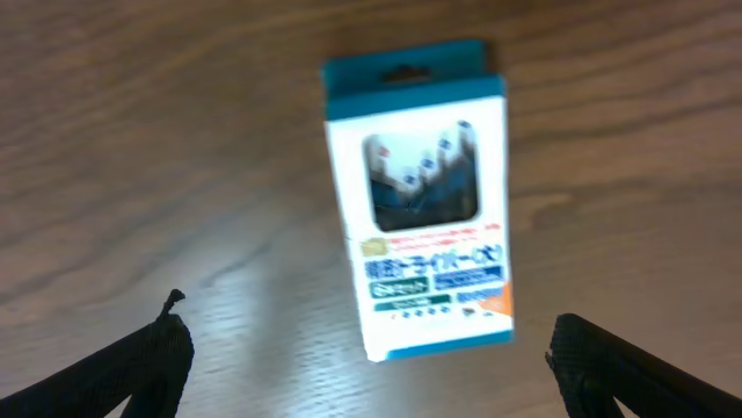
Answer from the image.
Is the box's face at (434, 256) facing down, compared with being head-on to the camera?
yes

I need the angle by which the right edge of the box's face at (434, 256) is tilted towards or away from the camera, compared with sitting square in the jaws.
1 degree away

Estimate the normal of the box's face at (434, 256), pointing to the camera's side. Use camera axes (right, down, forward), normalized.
(0.03, 0.27, -0.96)

